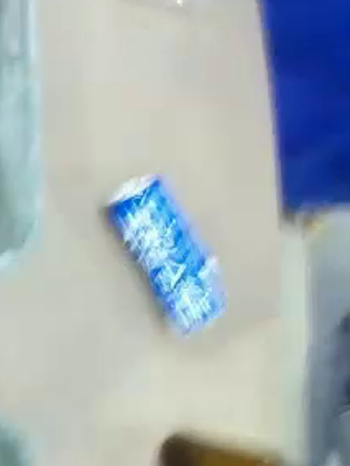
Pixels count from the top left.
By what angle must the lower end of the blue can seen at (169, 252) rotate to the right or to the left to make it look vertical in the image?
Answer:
turn it 31 degrees left
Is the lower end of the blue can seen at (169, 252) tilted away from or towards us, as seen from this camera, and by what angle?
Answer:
16 degrees away
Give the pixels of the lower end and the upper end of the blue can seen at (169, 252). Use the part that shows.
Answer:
(210, 323) and (126, 183)
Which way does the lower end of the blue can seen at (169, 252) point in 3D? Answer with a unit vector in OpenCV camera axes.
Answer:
(0.49, 0.83, 0.25)
